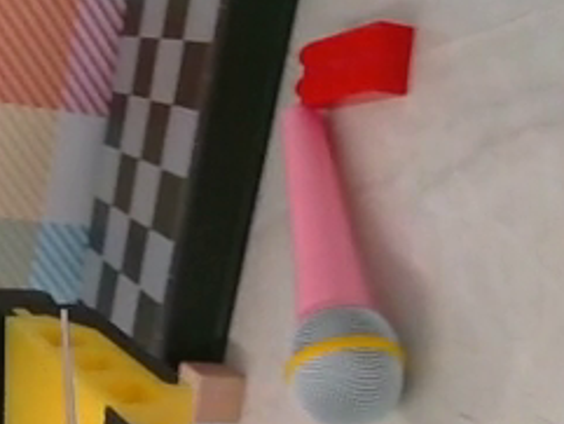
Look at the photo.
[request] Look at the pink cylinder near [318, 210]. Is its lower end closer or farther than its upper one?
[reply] Closer
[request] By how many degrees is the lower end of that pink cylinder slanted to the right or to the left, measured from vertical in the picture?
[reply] 9 degrees right
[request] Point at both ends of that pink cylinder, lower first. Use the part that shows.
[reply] [334, 314] and [301, 104]
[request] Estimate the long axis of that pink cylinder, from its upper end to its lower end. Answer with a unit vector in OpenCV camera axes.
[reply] x=0.11, y=0.76, z=-0.64
